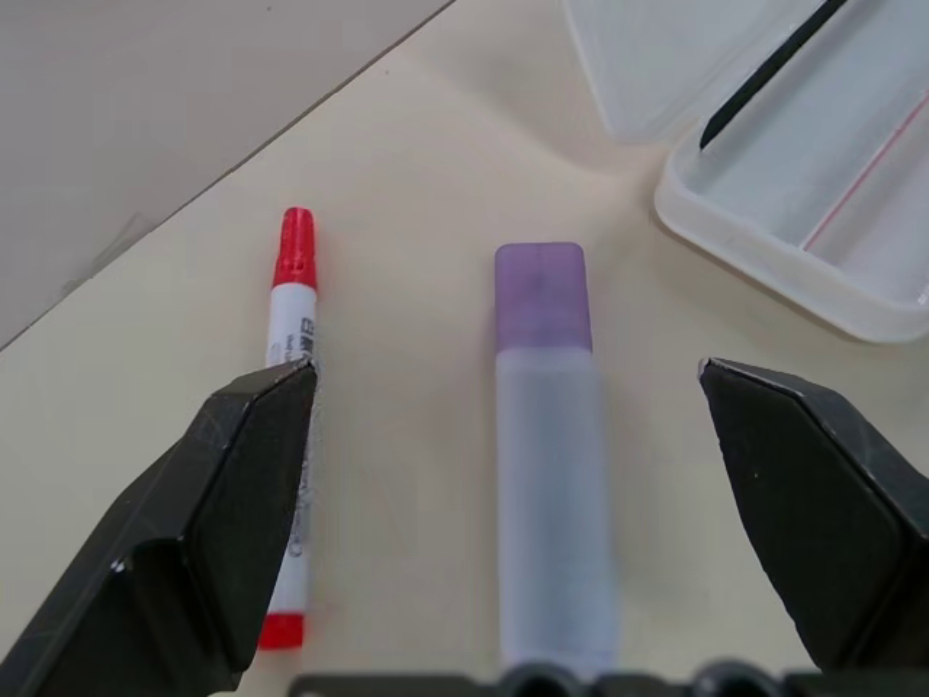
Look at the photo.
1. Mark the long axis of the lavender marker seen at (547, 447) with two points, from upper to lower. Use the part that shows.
(539, 242) and (556, 677)
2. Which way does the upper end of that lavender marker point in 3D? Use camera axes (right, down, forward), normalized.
(0.00, -0.95, 0.31)
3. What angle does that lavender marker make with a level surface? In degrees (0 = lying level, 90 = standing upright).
10°
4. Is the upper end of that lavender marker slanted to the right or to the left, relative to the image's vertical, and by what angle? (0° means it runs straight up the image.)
to the left by 2°
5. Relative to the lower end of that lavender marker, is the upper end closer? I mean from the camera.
nope
